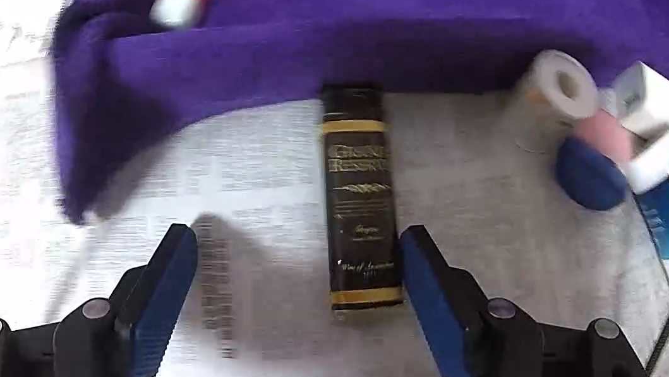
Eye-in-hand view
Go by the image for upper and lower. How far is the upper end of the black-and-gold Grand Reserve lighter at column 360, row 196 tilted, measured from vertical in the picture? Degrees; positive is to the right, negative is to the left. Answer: -5
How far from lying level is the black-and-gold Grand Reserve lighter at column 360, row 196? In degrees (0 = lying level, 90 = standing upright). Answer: 3 degrees.
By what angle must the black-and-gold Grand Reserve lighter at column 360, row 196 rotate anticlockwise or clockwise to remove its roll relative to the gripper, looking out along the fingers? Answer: Turn it 2 degrees clockwise.
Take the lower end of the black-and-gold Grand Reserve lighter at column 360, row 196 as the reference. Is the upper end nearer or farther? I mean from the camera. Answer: Farther.
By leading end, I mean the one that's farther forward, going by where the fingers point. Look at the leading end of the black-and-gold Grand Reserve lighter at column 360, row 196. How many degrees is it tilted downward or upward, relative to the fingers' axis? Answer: 49 degrees up.
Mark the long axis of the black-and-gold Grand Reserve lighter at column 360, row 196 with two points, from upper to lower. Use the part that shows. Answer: column 349, row 84 and column 368, row 308
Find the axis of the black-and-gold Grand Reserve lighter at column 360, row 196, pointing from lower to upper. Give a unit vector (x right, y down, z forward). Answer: (-0.06, -0.95, 0.30)
